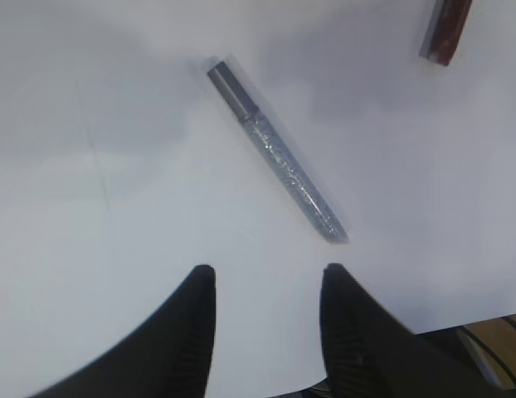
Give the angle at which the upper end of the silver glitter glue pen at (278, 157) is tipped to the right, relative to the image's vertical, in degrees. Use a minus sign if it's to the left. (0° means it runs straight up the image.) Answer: -36
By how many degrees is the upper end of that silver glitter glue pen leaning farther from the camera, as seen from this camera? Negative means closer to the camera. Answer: -16
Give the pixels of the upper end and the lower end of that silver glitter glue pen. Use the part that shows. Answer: (214, 66) and (342, 246)
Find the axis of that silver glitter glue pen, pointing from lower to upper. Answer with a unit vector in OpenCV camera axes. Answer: x=-0.58, y=-0.76, z=-0.30
